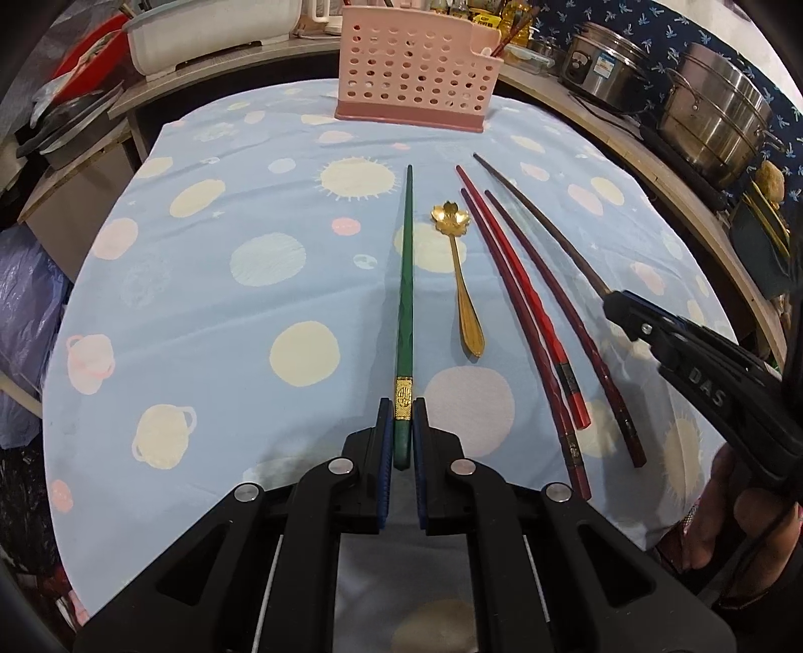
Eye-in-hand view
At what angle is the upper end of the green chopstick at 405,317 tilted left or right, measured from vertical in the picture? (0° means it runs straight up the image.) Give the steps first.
Ends: upper 409,165; lower 401,469
Result: right by 2°
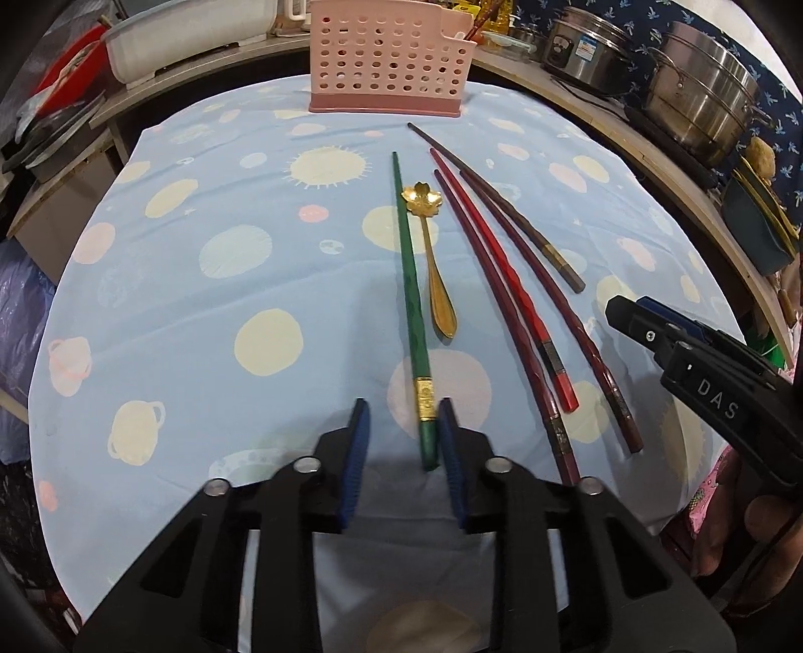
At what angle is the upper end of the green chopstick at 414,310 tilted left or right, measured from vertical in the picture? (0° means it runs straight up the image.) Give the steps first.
Ends: upper 394,151; lower 432,470
Result: left by 7°
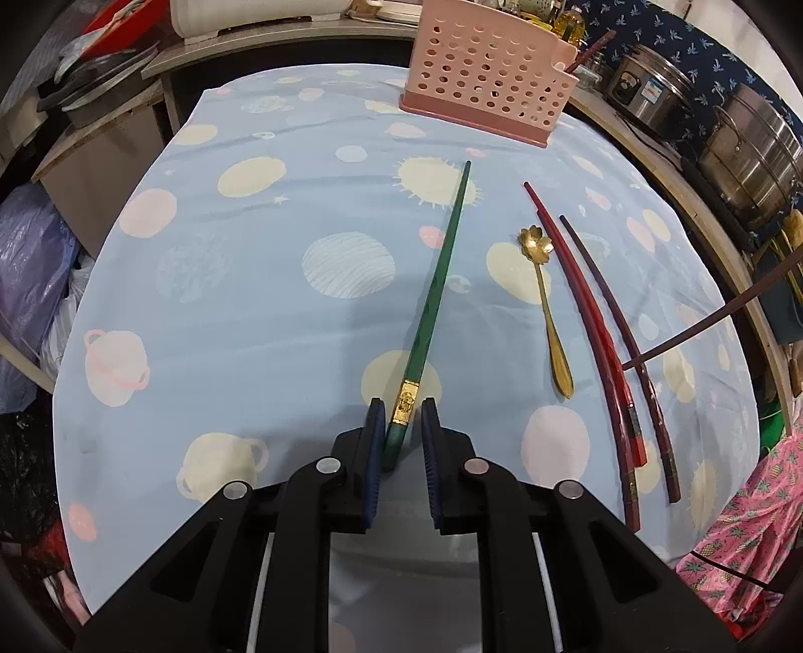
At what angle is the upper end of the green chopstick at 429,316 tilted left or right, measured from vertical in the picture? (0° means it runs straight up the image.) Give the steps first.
Ends: upper 468,160; lower 384,470
Result: right by 15°
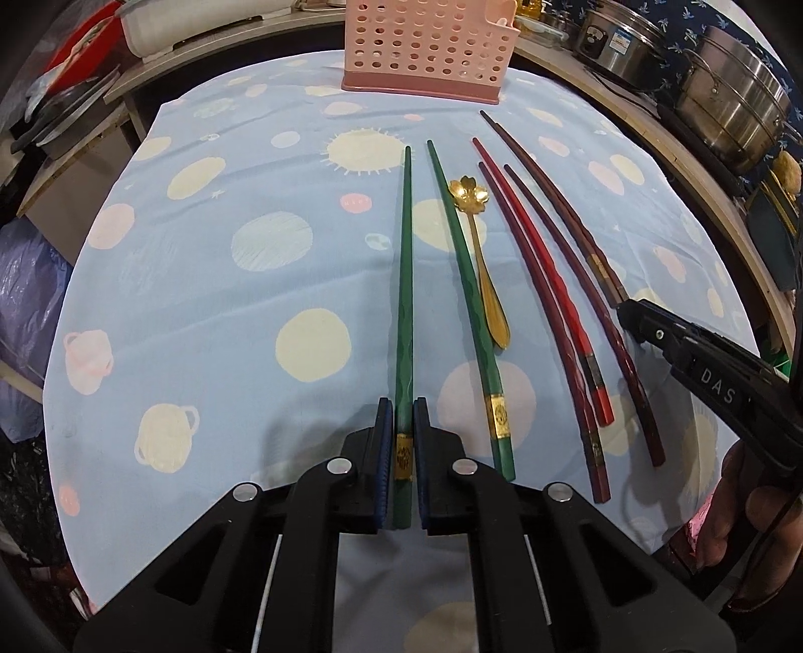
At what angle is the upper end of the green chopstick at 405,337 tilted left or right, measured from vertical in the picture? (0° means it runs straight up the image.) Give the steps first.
Ends: upper 408,146; lower 401,528
Result: right by 1°
